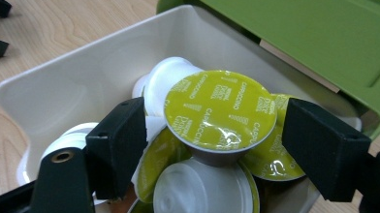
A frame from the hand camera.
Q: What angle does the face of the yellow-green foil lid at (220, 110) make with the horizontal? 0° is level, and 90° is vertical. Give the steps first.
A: Normal (right, down, forward): (-0.06, -0.67, -0.74)
Up: (0.07, -0.62, -0.78)
Result: 8 degrees
